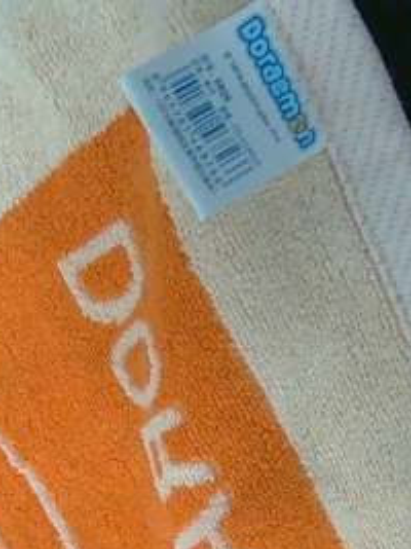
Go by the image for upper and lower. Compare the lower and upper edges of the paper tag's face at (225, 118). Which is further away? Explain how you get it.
Normal (right, down, forward): (0.43, -0.28, -0.86)
Result: the upper edge
